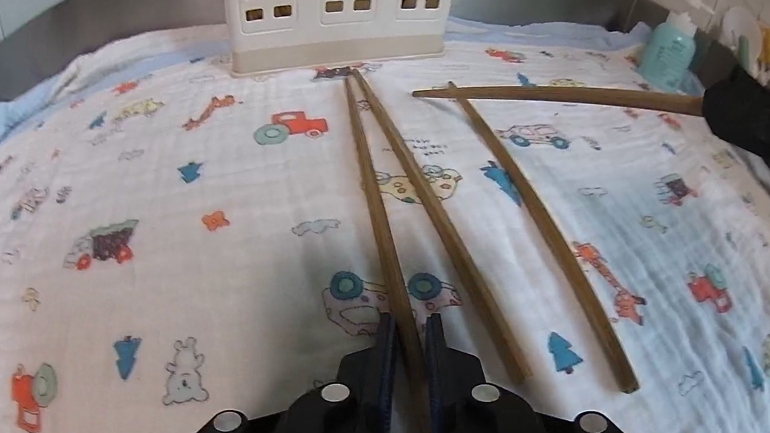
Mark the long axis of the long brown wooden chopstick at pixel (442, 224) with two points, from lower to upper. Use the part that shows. (524, 381) and (355, 69)
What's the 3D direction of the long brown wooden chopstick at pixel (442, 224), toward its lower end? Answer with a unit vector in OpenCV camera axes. (0.32, 0.73, -0.60)
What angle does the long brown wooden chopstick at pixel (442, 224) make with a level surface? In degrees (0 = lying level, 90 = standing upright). 1°
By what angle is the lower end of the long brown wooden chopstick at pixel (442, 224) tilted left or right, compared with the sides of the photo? right by 28°
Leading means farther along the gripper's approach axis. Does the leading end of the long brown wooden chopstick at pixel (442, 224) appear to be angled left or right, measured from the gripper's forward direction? left
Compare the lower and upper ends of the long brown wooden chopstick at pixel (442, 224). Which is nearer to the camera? the lower end
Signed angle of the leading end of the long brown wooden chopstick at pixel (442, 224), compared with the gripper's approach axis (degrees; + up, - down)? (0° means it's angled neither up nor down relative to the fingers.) 39
